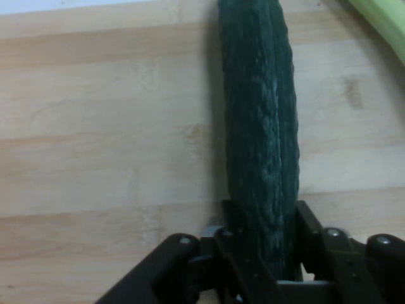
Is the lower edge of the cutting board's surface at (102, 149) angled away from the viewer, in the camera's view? no
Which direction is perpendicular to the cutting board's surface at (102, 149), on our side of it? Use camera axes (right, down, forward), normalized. [-0.03, -0.28, -0.96]
